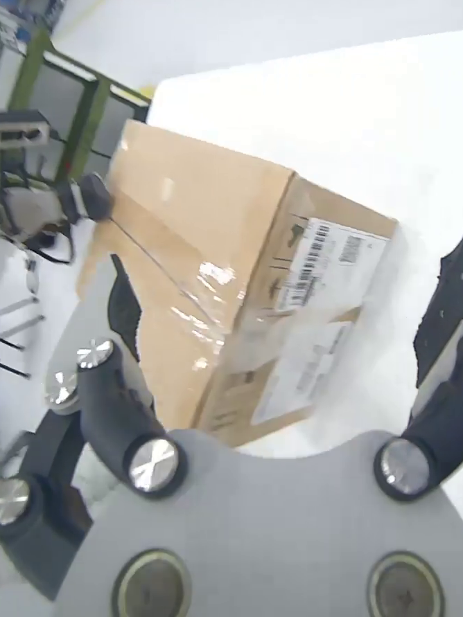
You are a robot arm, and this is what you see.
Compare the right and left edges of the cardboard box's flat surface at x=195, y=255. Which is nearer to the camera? Right
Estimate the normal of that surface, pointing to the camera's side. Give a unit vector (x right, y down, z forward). x=-0.77, y=-0.01, z=-0.64
